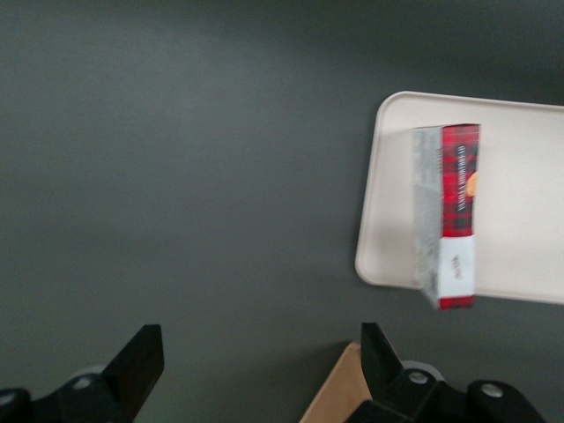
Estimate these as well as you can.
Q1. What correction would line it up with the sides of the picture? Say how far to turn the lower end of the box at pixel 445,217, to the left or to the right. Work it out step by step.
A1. Ends: lower 443,309; upper 446,125
Result: Turn it right by 1°.

